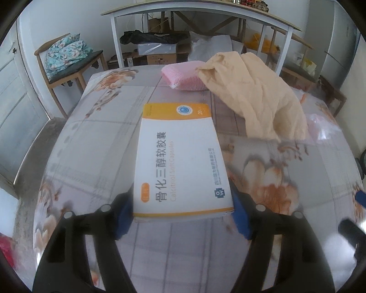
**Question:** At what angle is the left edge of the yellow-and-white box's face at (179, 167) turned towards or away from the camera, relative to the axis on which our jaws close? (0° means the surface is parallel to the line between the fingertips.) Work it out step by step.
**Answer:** Normal (right, down, forward): x=0.06, y=-0.58, z=-0.81
Line between the fingertips: x=1.00, y=0.01, z=0.01
Result: towards by 3°

